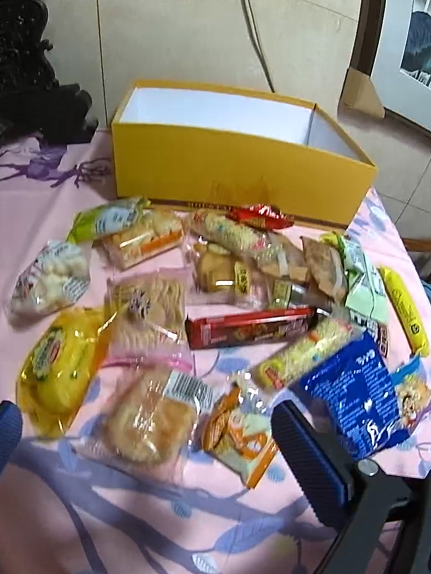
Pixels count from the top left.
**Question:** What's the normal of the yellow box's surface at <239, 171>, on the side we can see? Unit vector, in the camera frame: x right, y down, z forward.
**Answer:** x=0.03, y=0.80, z=-0.60

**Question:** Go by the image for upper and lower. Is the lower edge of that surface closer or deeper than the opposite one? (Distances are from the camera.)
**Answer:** Deeper.

